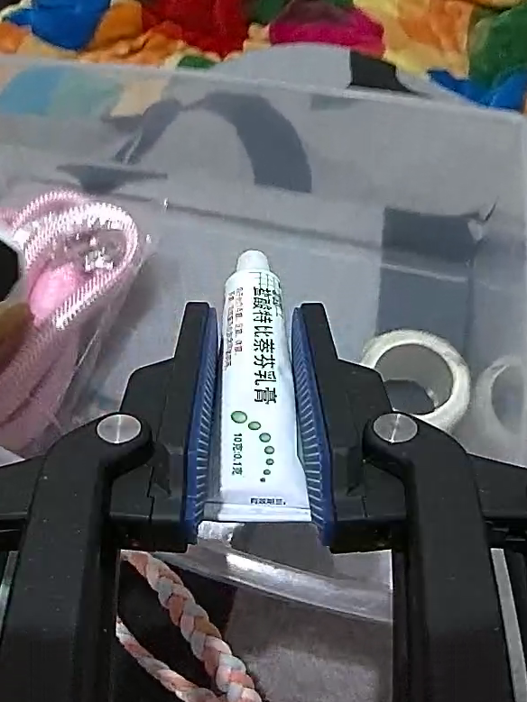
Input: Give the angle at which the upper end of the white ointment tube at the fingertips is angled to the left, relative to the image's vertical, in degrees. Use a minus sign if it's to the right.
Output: 2
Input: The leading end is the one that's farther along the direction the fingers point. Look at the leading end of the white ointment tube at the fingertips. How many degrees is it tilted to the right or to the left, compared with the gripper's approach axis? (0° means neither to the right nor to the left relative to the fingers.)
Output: 0 deg
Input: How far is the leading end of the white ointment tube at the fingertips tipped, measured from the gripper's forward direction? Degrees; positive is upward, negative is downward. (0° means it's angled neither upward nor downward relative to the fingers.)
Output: 13
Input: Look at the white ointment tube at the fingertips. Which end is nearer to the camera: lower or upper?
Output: lower
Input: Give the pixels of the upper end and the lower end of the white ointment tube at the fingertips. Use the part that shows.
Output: [251, 251] and [259, 523]
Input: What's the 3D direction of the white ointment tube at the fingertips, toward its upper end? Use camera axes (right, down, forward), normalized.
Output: [-0.03, -0.71, 0.70]
